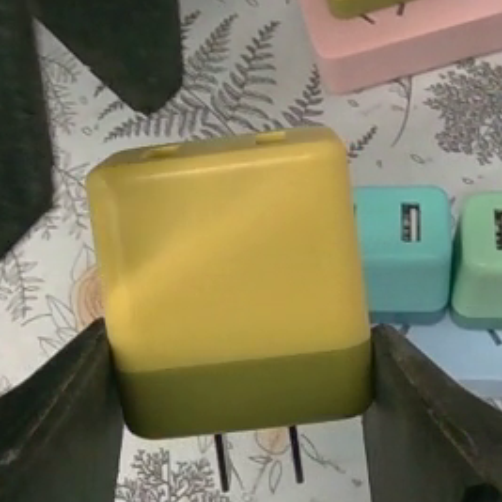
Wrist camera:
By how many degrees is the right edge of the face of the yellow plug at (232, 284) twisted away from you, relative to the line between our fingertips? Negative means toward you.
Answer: 0
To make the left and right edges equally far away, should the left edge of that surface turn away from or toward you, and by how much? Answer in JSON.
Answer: {"turn": "toward", "degrees": 1}
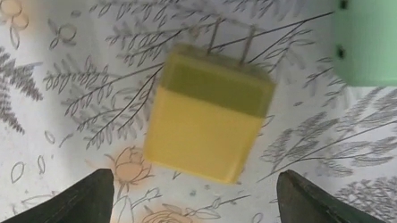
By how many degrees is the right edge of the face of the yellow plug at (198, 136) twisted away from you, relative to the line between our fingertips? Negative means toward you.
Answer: -3
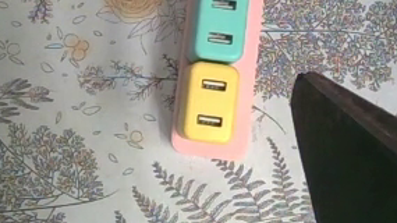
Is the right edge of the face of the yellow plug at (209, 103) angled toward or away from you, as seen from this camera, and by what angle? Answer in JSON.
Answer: {"direction": "away", "degrees": 7}
